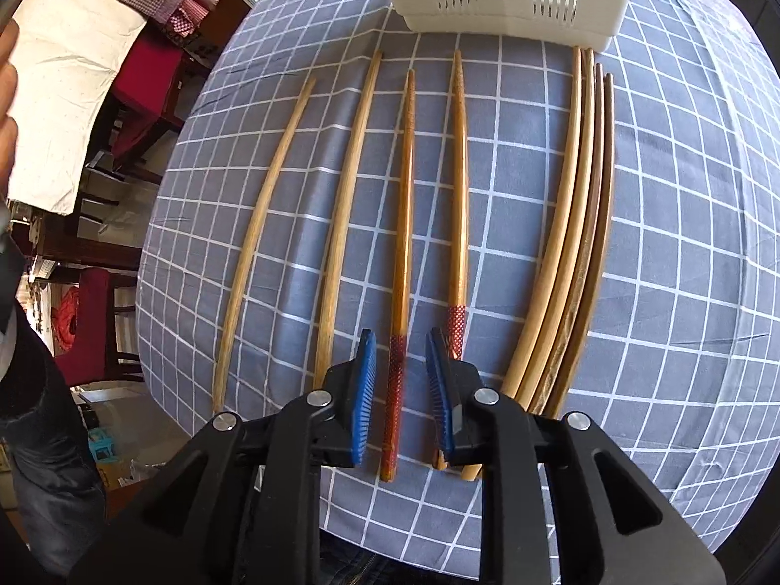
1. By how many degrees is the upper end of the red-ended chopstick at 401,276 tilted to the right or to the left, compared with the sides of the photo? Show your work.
Ends: upper 411,69; lower 389,482
Result: To the right by 3°.
